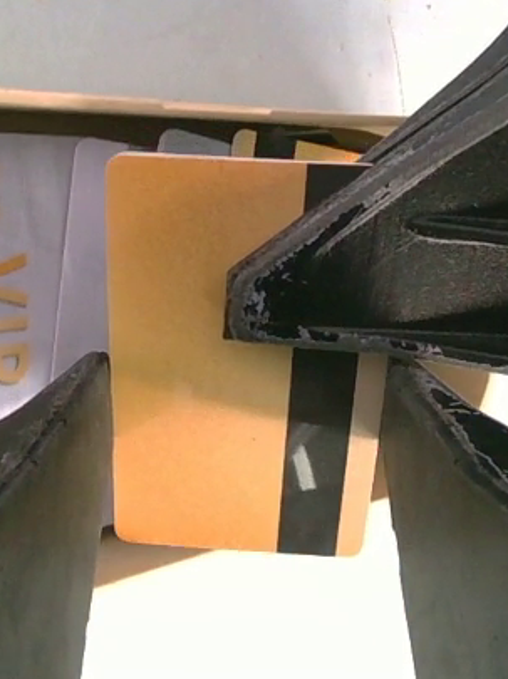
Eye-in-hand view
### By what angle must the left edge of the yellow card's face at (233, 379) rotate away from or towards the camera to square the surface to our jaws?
turn it 1° away from the camera

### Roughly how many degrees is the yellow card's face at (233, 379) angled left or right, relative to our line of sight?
0°

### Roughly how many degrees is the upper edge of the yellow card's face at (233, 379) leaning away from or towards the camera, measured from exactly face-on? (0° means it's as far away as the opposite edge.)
24° towards

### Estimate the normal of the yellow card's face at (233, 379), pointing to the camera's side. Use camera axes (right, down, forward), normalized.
x=0.02, y=0.35, z=-0.94

